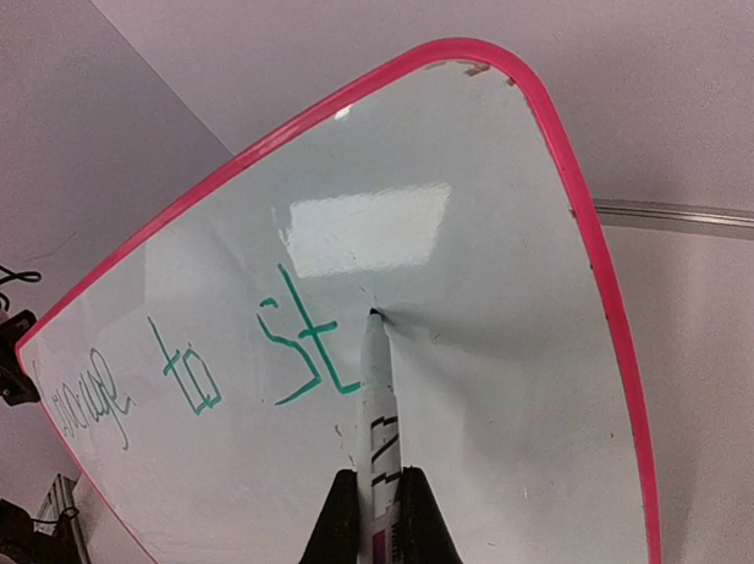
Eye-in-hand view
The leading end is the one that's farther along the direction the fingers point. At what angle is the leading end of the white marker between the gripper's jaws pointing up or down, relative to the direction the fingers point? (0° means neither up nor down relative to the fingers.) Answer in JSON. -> {"direction": "up", "degrees": 6}
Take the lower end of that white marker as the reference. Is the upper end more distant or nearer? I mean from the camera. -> more distant
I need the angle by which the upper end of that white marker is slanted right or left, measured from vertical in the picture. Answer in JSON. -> {"direction": "left", "degrees": 1}
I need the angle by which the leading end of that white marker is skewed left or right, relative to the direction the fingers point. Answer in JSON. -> {"direction": "left", "degrees": 1}
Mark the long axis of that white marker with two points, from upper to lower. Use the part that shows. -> (376,309) and (379,563)
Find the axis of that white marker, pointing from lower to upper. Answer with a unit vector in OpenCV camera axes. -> (-0.01, -0.55, 0.84)
